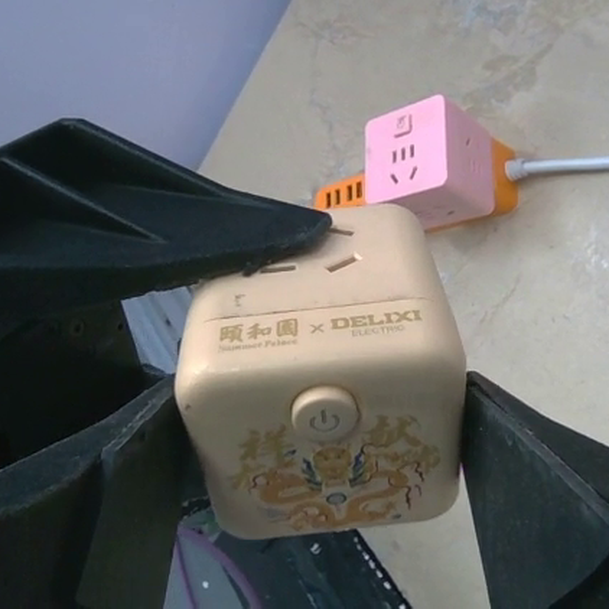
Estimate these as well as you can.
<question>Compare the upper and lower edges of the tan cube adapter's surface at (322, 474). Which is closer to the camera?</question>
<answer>upper</answer>
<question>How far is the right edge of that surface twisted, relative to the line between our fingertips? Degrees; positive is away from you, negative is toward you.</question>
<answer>2</answer>
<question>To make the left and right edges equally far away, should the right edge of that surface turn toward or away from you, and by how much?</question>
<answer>turn it 3 degrees toward me</answer>
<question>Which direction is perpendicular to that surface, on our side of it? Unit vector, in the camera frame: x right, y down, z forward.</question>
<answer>(0.01, 0.54, -0.84)</answer>
